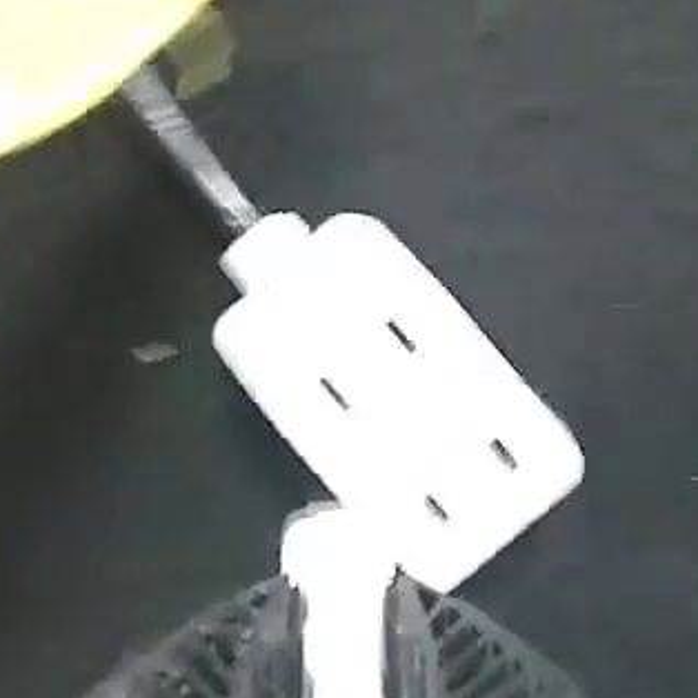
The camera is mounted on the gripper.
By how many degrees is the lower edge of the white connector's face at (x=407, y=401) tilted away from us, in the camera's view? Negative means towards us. 6
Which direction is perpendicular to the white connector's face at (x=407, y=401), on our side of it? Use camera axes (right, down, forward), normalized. [0.01, 0.05, -1.00]
